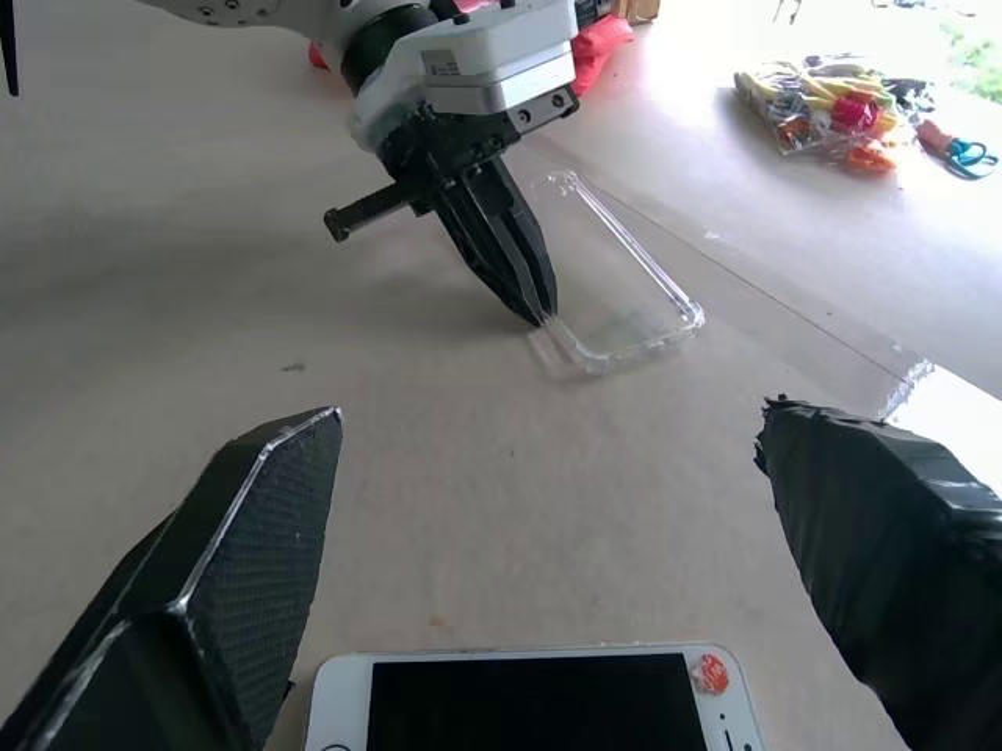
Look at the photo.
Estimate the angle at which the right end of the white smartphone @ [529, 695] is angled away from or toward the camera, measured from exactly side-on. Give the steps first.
Ends: right [753, 691]; left [310, 696]
Axis, left to right (right, down, forward): [1.00, 0.01, 0.05]
Result: Away by 5°

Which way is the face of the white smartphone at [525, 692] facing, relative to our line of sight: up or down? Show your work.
Normal (right, down, forward): [0.04, -0.69, -0.72]
Result: Up

